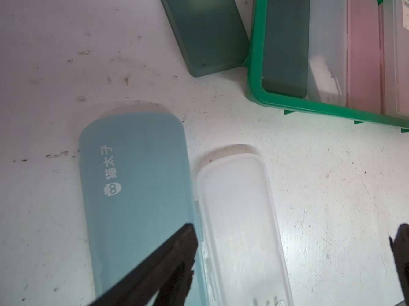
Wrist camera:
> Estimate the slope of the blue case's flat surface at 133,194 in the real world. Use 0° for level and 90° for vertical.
2°
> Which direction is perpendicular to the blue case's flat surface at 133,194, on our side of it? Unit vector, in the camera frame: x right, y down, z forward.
[0.13, 0.04, -0.99]
